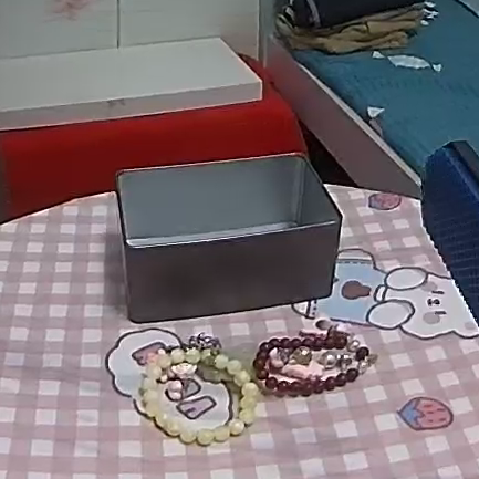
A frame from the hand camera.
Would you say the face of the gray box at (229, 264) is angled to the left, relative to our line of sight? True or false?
false
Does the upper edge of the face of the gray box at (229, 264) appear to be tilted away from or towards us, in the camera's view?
towards
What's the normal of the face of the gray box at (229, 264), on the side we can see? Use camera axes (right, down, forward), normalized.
[0.23, 0.59, -0.77]
